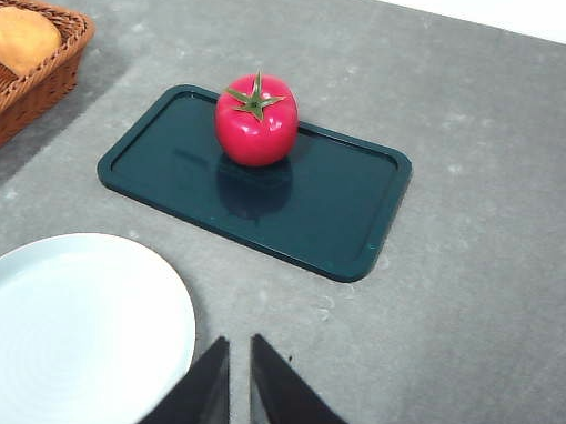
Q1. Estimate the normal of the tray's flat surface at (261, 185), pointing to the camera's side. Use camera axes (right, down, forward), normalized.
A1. x=0.08, y=-0.65, z=-0.75

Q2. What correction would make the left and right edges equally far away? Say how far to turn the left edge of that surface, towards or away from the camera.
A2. turn it 4° away from the camera

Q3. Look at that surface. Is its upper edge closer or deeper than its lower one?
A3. deeper

